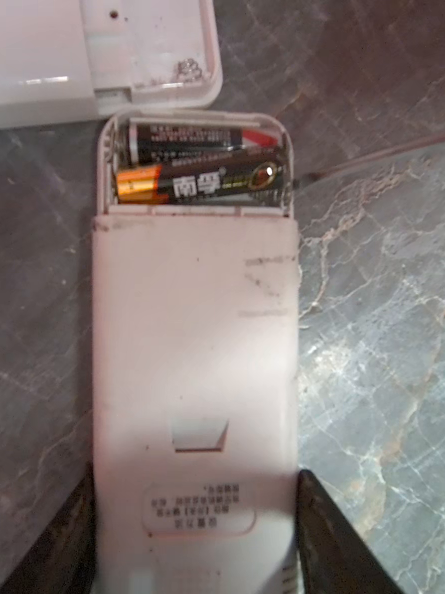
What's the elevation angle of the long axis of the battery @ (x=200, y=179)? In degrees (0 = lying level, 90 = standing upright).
6°
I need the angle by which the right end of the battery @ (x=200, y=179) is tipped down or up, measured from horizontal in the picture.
up by 7°
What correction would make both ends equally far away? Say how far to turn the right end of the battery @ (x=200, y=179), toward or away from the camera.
turn it toward the camera by 6°
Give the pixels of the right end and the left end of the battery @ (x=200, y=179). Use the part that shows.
(x=285, y=168) and (x=116, y=189)
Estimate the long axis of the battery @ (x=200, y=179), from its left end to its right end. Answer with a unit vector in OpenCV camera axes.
x=0.98, y=-0.13, z=0.12
